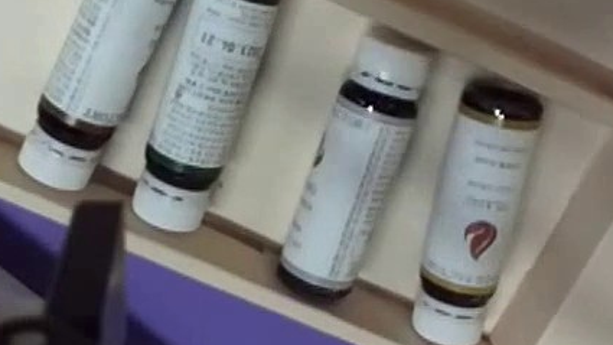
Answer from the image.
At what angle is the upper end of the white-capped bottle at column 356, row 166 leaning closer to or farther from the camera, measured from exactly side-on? 14° closer
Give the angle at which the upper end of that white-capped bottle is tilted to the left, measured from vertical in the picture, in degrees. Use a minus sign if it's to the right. -22
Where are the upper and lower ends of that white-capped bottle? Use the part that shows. column 408, row 37 and column 305, row 294
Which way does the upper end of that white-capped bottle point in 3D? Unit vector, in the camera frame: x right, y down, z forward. [0.35, -0.90, -0.26]
